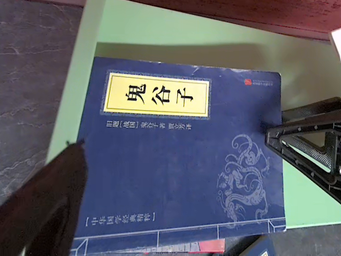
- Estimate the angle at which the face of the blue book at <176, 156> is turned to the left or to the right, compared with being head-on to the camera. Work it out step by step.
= Normal (right, down, forward): (0.22, -0.09, -0.97)
Result: 14° right
